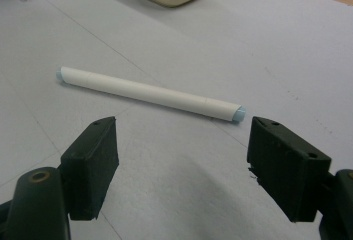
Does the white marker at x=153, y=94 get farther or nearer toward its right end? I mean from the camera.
Nearer.
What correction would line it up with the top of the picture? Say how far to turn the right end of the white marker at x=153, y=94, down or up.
Turn it 13 degrees up.
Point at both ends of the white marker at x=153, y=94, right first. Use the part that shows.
x=244, y=115 and x=56, y=73
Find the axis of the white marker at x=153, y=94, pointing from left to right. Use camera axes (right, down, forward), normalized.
[0.97, 0.24, -0.10]
